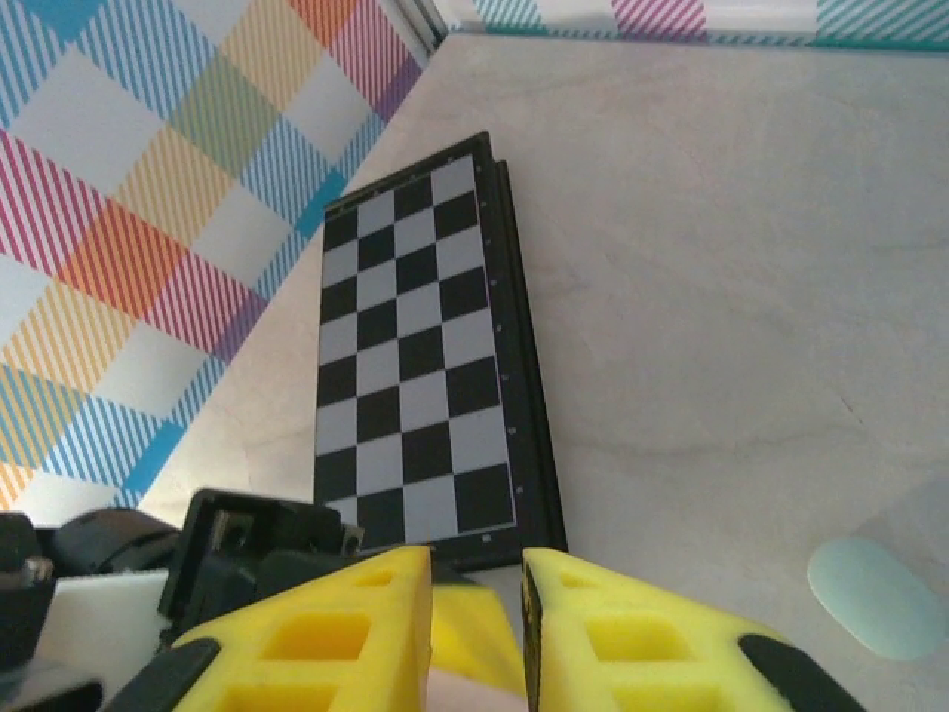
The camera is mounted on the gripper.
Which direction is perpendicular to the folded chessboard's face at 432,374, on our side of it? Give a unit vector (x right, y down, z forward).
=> (-0.44, -0.39, -0.81)
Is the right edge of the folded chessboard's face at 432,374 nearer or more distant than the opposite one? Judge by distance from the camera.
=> Nearer.
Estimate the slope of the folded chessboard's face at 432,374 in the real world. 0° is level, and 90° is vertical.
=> 0 deg.
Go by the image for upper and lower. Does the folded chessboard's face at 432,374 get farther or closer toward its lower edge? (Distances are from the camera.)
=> Closer.
